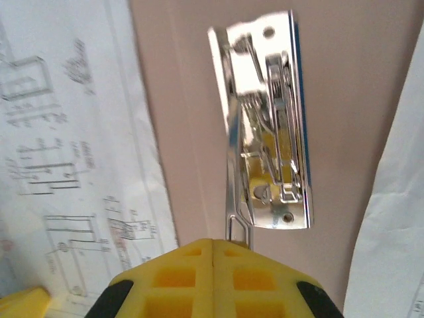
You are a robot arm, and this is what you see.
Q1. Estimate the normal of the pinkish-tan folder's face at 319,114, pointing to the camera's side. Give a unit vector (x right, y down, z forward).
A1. (-0.33, 0.28, -0.90)

